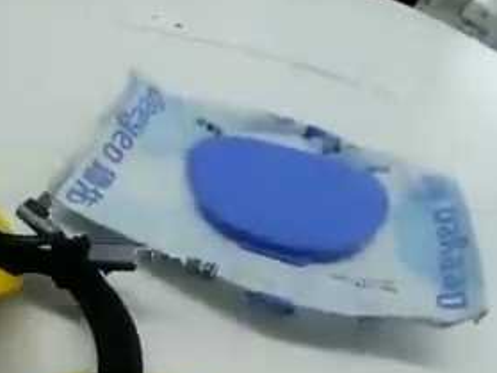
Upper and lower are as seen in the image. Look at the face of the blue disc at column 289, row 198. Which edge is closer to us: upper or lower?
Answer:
Lower
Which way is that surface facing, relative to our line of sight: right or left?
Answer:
Right
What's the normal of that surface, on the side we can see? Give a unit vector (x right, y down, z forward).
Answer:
x=0.14, y=-0.74, z=-0.66
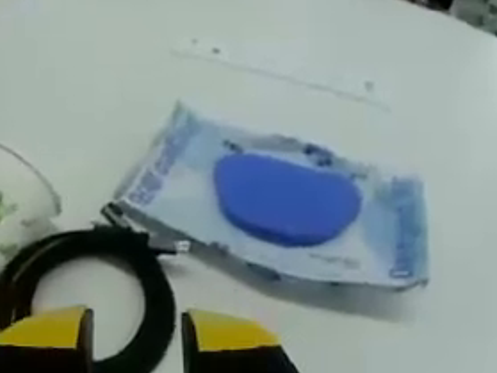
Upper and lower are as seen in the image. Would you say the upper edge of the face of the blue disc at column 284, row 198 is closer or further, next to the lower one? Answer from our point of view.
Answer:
Further
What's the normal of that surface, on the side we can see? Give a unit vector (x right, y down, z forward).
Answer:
x=0.09, y=-0.72, z=-0.69
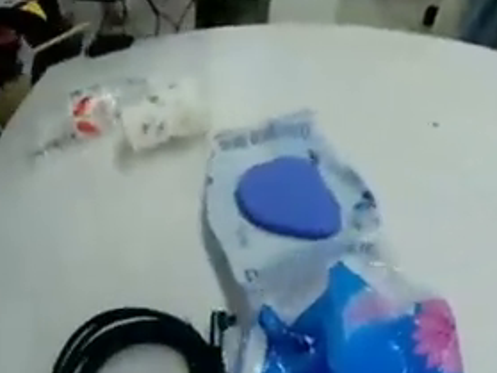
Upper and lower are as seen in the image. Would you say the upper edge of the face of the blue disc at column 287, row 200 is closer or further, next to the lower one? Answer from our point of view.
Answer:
Further
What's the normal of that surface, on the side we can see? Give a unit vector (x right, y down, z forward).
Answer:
x=-0.04, y=-0.84, z=-0.54
